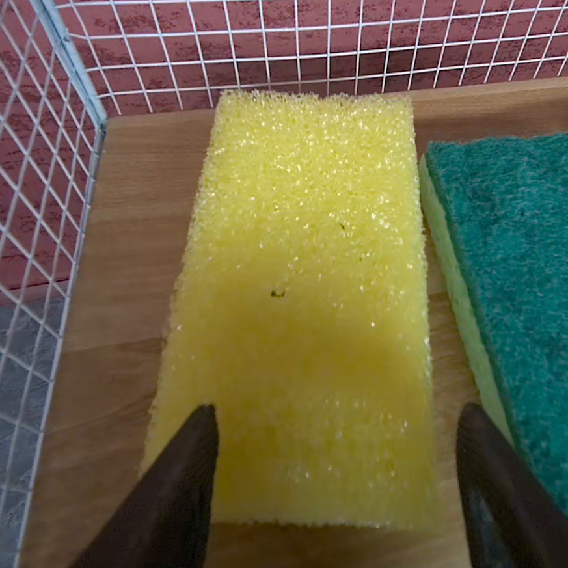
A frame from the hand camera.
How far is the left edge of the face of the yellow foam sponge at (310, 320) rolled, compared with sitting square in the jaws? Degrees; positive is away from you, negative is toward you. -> -3
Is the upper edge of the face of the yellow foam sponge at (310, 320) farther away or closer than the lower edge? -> farther away
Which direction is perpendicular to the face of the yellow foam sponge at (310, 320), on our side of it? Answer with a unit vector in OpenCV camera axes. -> [-0.04, -0.42, -0.91]
